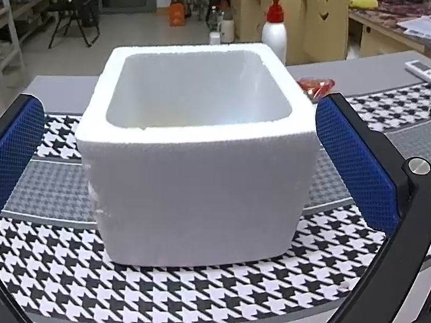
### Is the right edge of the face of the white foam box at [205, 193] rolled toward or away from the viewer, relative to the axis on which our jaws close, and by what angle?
0°

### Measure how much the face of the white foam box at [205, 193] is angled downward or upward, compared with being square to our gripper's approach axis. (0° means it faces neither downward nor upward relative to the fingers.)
Up by 3°

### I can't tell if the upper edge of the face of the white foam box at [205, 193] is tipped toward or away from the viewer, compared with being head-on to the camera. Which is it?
Toward

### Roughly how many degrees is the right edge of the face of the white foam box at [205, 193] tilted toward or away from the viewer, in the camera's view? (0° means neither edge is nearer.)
Away by 7°

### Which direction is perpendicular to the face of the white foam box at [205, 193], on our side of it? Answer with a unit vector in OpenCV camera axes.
x=0.11, y=0.65, z=-0.75

